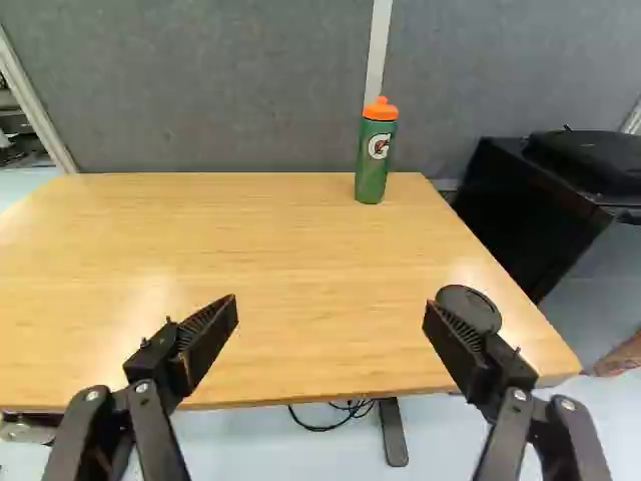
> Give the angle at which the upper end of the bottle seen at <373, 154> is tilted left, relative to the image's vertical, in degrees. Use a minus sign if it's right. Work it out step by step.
Ends: upper <382, 96>; lower <366, 203>
Result: -9
